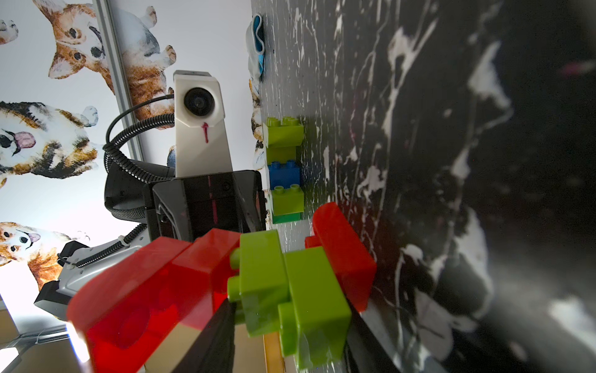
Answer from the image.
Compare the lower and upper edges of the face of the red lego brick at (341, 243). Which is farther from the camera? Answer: the upper edge
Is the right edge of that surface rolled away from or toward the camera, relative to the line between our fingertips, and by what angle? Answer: 11° toward the camera
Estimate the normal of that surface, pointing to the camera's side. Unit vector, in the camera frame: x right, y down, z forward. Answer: (-0.16, -0.87, -0.47)
